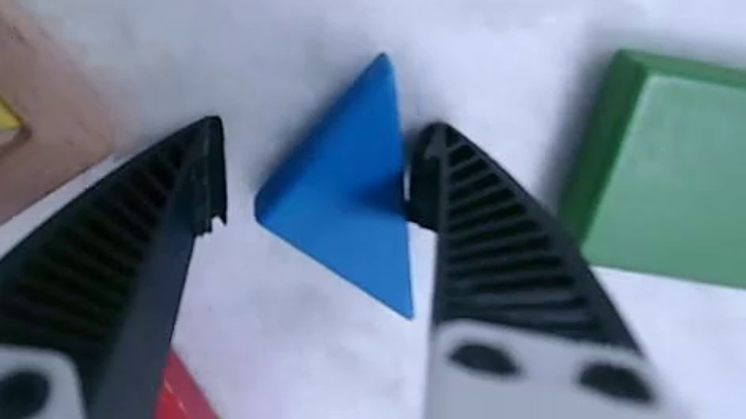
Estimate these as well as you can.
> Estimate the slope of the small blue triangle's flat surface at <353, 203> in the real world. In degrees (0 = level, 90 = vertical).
3 degrees
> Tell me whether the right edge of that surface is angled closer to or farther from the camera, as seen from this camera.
Farther from the camera
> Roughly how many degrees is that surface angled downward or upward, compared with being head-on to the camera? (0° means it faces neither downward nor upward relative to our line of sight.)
Downward by 35 degrees
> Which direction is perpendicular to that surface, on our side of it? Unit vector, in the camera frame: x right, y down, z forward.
[0.17, 0.57, -0.80]
